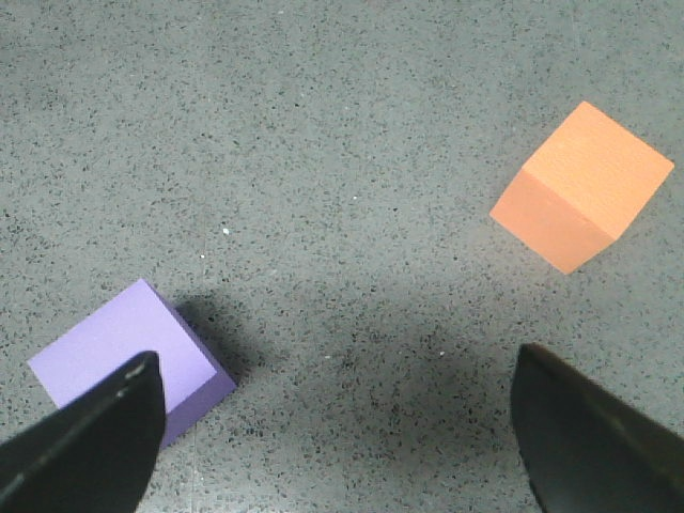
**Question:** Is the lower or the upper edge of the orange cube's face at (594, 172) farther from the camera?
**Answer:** upper

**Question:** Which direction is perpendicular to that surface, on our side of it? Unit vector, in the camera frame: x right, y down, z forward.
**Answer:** x=0.03, y=-0.33, z=-0.94

